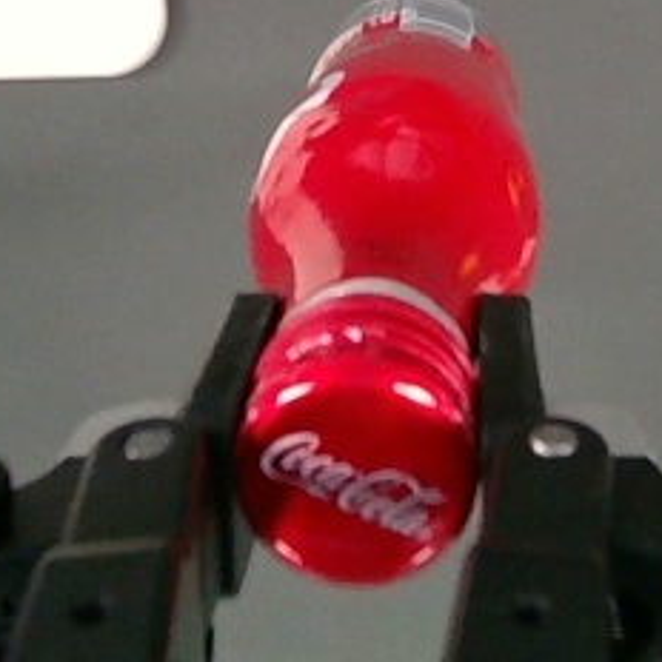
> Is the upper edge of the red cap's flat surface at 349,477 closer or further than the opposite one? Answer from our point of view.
Closer
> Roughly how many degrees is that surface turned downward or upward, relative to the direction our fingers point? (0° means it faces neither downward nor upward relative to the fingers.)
7 degrees down
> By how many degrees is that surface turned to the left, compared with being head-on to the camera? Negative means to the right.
4
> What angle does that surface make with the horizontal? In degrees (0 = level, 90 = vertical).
5 degrees
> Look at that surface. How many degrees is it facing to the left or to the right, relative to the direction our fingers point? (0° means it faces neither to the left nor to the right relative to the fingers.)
1 degree right
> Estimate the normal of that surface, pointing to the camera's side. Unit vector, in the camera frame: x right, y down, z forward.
x=-0.07, y=0.53, z=-0.85
